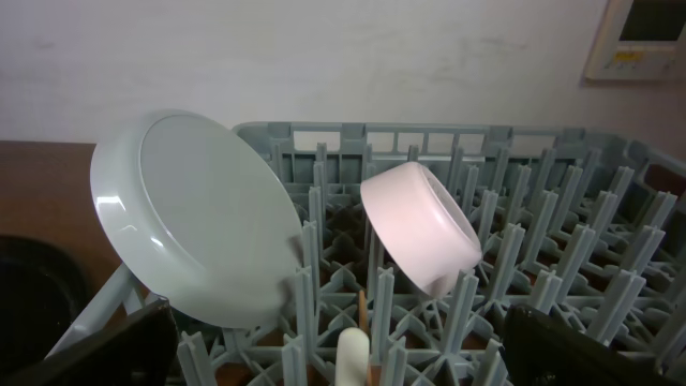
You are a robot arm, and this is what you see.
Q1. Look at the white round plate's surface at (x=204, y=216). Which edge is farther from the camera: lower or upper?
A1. the upper edge

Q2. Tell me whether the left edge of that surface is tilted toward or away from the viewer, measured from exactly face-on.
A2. toward the viewer

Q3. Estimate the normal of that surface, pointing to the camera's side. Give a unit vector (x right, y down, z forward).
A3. x=0.81, y=-0.50, z=-0.32

